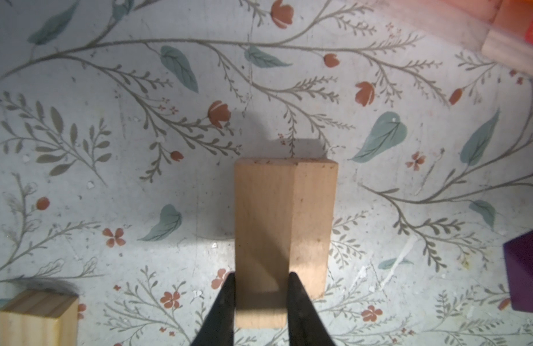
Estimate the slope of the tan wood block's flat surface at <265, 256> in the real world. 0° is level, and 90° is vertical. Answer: 1 degree
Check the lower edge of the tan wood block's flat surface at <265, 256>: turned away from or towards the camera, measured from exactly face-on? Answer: Away
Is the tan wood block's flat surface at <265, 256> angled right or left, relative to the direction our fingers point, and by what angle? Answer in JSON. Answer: {"direction": "right", "degrees": 3}
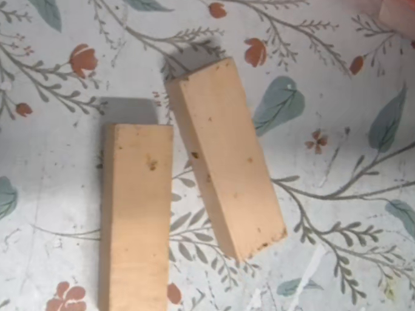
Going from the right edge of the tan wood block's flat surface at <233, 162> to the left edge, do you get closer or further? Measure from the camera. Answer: Closer
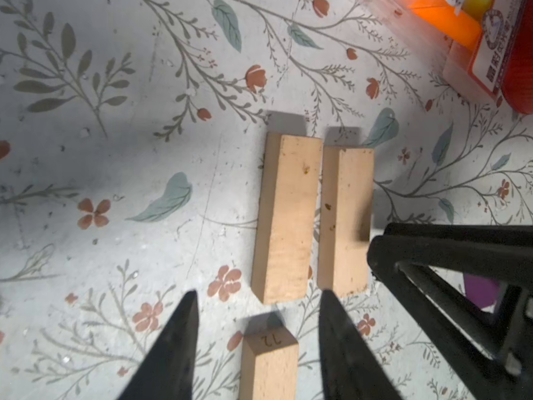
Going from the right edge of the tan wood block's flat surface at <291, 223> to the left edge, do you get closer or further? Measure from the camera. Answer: Closer
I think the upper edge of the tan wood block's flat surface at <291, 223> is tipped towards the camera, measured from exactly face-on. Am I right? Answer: Yes
